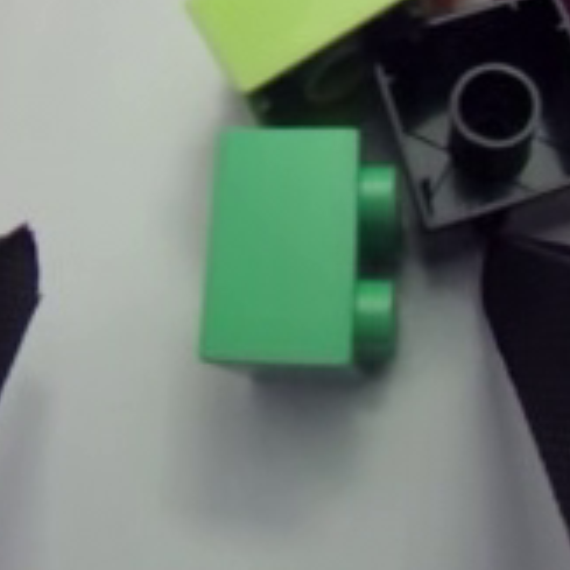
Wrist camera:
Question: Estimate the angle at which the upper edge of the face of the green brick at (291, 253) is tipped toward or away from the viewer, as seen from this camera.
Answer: away from the viewer by 13 degrees

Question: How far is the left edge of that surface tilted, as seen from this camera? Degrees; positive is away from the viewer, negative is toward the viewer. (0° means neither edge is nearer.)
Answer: 9

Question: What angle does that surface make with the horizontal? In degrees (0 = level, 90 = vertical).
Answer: 1 degree

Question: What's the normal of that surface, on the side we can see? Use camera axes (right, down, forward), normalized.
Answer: (-0.16, -0.18, -0.97)

